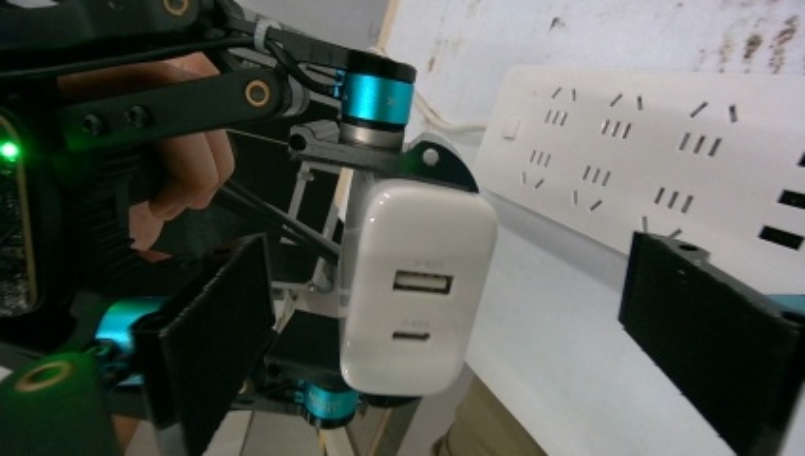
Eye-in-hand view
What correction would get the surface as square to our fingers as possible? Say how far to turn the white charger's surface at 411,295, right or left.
Turn it left by 7°.
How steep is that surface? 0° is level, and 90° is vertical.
72°.
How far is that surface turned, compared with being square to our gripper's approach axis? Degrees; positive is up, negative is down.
-1
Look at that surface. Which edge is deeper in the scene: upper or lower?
Lower.
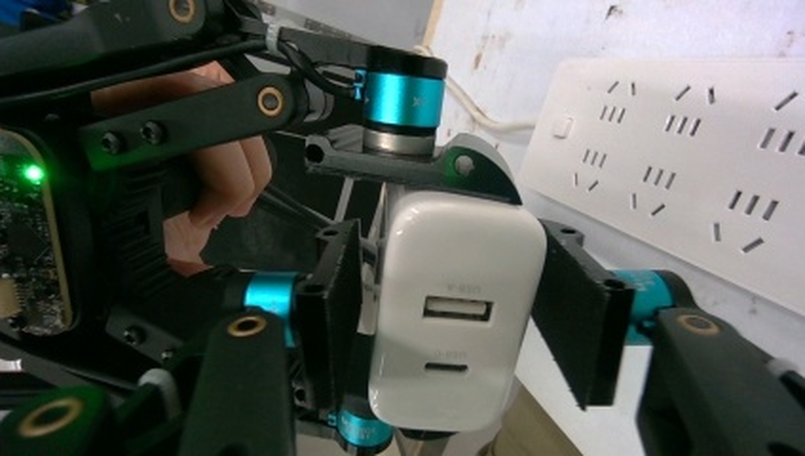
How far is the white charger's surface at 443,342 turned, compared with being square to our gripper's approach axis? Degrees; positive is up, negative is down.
-1
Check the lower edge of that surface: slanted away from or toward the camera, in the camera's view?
Away.
